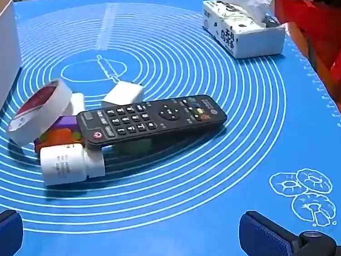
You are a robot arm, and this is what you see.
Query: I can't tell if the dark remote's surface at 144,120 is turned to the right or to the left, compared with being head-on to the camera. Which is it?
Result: Right
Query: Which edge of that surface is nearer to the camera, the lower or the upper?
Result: Lower
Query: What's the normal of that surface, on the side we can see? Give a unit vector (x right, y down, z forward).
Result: (0.24, -0.72, -0.65)
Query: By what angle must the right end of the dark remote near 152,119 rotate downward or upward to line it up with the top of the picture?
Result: Turn it down by 9 degrees
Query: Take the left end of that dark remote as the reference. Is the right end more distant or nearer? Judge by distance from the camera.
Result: More distant
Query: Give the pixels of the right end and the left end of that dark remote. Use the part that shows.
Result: 225,108 and 79,131
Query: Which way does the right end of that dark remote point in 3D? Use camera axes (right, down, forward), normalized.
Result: (0.86, -0.15, 0.50)
